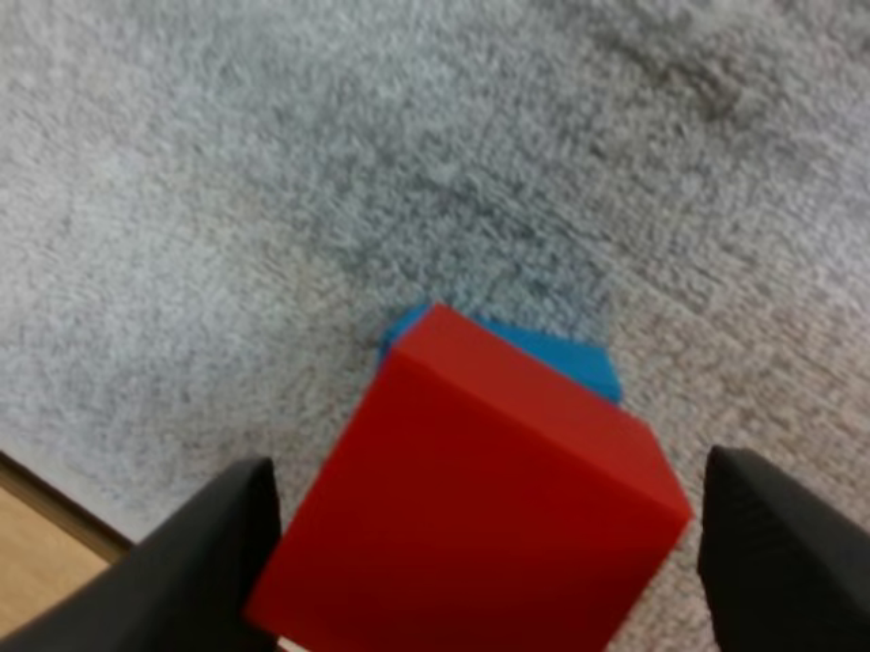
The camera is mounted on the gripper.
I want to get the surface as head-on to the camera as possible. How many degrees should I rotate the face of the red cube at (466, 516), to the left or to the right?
turn it 1 deg right
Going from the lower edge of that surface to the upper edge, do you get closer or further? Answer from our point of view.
closer
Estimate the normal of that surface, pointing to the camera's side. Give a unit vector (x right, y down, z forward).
(-0.05, 0.12, -0.99)
